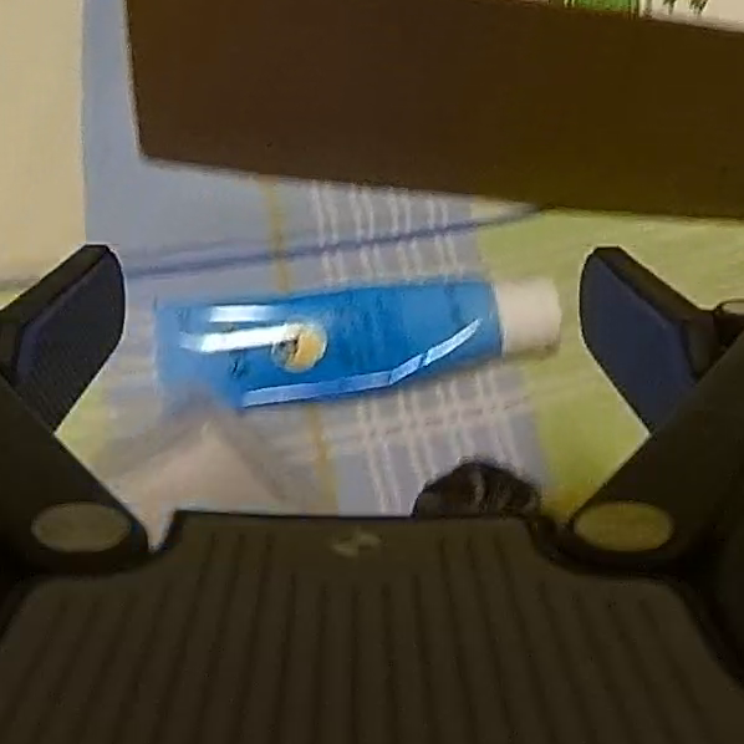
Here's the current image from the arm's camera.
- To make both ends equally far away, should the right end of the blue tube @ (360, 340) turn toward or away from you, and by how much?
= turn it away from me by 4 deg
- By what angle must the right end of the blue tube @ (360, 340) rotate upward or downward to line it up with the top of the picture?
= turn it down by 8 deg
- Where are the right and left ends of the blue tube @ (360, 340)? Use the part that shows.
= (562, 307) and (156, 362)
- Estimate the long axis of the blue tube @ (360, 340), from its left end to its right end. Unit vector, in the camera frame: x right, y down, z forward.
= x=0.99, y=-0.14, z=-0.06
